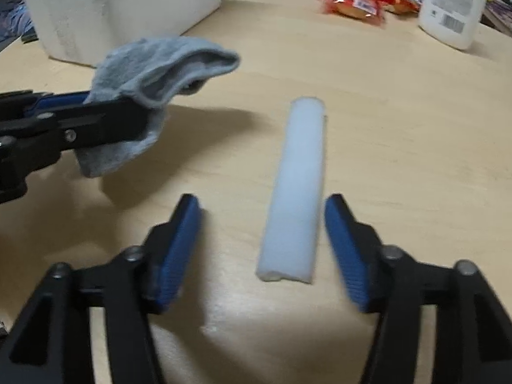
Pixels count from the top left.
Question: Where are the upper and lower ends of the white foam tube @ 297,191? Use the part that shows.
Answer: 308,97 and 283,283

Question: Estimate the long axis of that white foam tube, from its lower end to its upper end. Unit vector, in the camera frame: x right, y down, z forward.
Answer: (0.20, -0.85, 0.49)

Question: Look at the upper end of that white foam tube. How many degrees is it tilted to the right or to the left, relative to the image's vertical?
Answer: right by 8 degrees

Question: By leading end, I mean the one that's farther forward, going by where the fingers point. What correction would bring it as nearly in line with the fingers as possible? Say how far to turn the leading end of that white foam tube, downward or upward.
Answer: turn it down by 32 degrees

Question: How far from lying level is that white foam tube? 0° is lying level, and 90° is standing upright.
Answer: 1 degree

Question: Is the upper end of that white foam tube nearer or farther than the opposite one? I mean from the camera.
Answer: farther

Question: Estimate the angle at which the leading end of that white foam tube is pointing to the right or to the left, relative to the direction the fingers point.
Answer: right by 13 degrees

